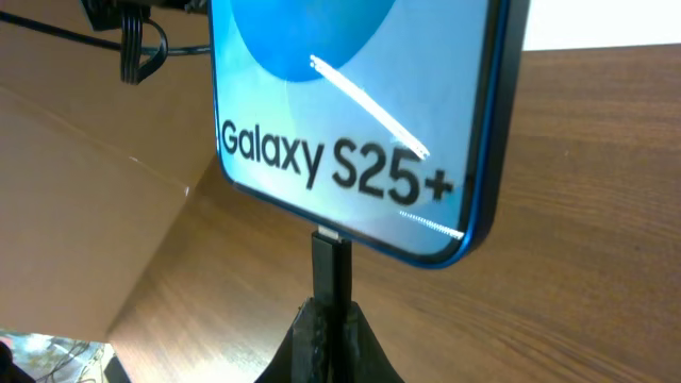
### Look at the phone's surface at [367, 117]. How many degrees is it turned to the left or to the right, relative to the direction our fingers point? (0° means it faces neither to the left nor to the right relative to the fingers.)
42 degrees left

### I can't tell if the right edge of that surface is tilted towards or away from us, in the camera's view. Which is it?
towards

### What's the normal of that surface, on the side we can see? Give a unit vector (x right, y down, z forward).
x=-0.66, y=0.16, z=-0.74

